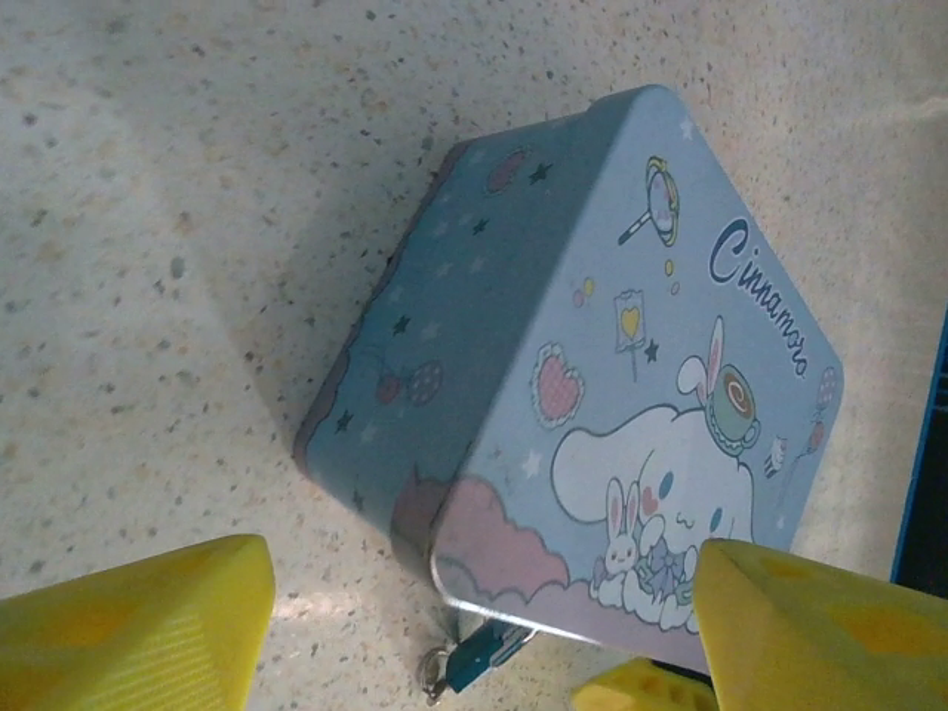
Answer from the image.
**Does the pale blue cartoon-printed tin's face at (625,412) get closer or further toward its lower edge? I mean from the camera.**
further

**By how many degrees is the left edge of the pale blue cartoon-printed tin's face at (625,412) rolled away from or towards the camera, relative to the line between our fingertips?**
39° towards

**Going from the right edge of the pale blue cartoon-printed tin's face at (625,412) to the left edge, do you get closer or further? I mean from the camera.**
closer

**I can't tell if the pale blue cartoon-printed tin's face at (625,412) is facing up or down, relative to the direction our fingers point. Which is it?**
up

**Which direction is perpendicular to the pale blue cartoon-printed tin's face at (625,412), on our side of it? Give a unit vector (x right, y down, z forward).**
(0.62, 0.14, -0.77)

